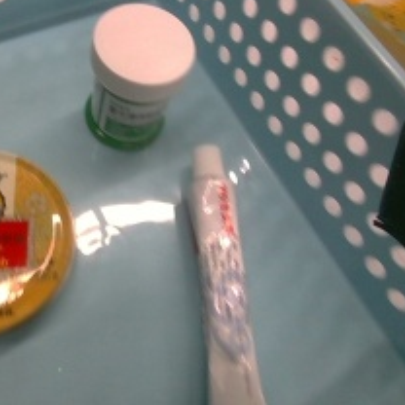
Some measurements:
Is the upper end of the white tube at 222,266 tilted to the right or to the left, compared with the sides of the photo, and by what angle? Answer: 7 deg left.
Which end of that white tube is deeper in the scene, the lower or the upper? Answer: Upper.
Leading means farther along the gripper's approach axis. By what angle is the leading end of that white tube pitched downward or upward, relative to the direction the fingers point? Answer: 48 deg up.
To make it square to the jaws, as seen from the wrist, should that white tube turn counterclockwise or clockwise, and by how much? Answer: Turn it 3 deg CW.
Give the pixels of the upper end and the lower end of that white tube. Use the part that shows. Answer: 207,144 and 238,404
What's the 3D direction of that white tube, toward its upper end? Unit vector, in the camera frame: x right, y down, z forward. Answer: [-0.10, -0.94, 0.34]
